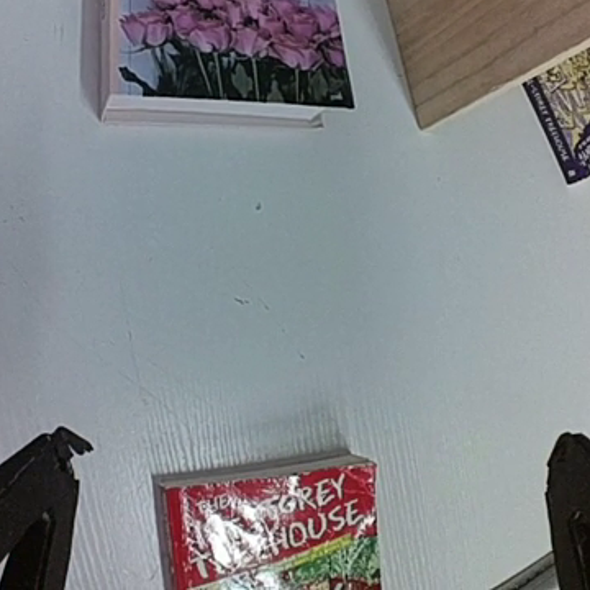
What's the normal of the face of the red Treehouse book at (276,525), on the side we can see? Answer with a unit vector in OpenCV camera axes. x=0.40, y=-0.06, z=-0.92
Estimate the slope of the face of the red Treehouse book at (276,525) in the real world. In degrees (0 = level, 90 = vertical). 3°
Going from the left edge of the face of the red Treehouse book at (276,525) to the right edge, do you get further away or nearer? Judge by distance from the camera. further away
